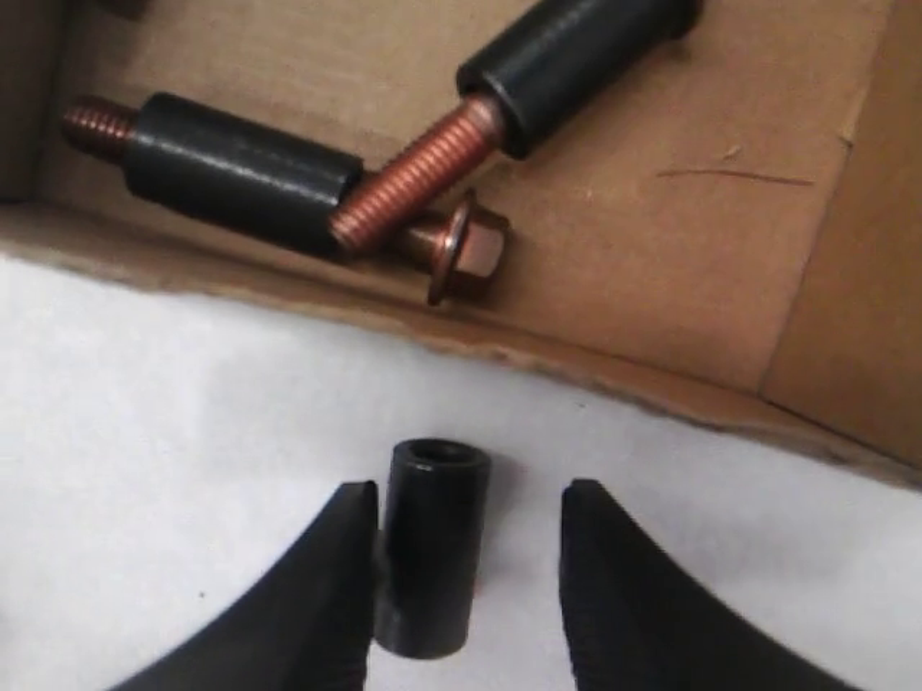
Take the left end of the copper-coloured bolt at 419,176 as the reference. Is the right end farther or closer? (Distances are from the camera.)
farther
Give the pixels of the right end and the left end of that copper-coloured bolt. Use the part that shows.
499,108 and 340,243
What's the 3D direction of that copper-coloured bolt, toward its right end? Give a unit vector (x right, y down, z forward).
(0.74, -0.67, 0.11)
